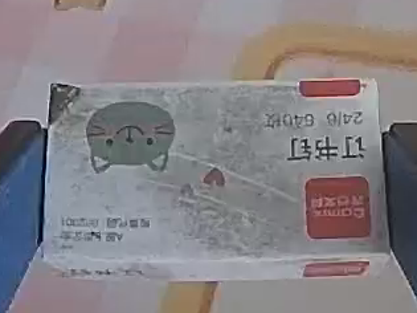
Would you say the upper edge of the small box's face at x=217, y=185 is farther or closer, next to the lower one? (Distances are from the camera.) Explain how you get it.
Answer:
Normal (right, down, forward): [-0.02, -0.40, -0.92]
Result: Farther.
